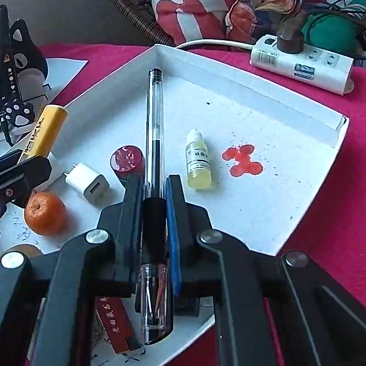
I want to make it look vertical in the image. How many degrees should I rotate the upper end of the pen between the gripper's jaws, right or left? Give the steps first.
Ends: upper (154, 68); lower (155, 344)
Result: 0 deg.
